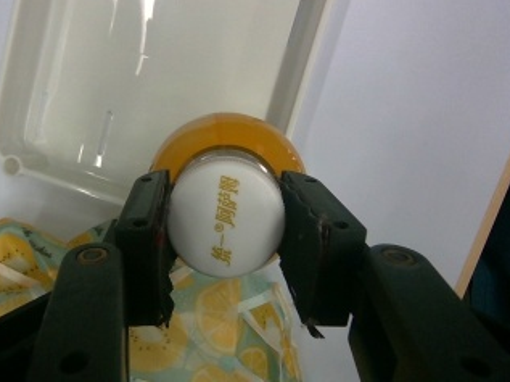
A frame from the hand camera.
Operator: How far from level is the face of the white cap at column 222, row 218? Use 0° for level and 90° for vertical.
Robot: 3°.
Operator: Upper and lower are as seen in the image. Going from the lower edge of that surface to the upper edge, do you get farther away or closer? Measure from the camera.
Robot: Closer.
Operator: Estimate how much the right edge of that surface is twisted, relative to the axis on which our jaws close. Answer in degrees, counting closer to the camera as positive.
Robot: 6
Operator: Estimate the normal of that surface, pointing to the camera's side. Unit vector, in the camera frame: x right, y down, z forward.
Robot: x=0.07, y=0.19, z=-0.98
